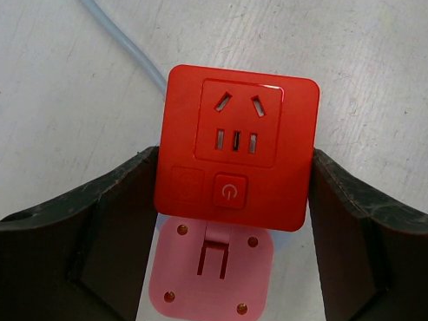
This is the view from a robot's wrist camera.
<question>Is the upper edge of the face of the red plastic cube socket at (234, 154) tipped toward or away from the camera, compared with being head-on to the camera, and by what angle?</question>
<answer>4 deg toward</answer>
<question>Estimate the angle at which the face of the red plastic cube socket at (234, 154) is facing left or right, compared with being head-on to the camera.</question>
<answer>4 deg left</answer>
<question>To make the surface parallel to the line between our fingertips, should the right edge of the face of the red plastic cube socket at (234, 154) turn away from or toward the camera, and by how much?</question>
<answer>Turn it 1 deg away from the camera</answer>
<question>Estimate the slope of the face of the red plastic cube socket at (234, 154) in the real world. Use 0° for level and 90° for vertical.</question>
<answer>4 deg</answer>
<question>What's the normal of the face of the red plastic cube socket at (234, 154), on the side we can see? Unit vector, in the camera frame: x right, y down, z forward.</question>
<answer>[-0.13, 0.08, -0.99]</answer>
